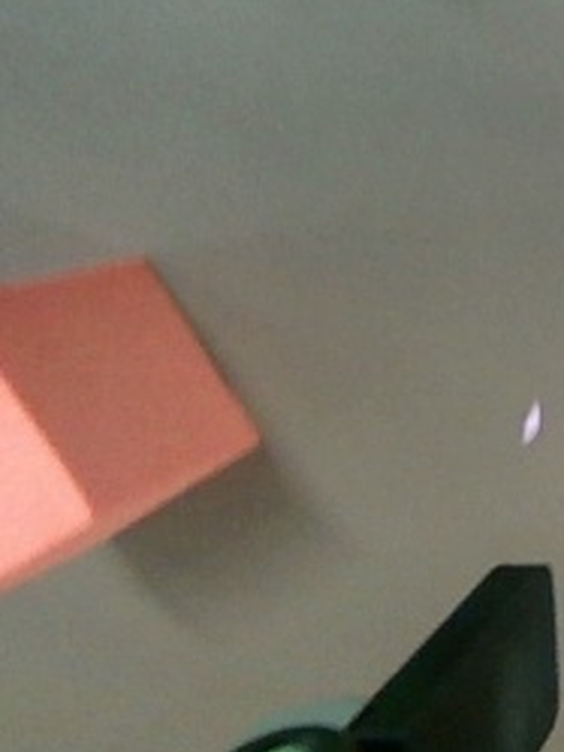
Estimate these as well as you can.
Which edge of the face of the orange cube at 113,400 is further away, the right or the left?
The right edge
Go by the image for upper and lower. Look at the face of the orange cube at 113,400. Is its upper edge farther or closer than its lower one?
Farther
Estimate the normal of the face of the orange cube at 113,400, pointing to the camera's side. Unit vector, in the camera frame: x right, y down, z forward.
(0.64, -0.46, -0.61)
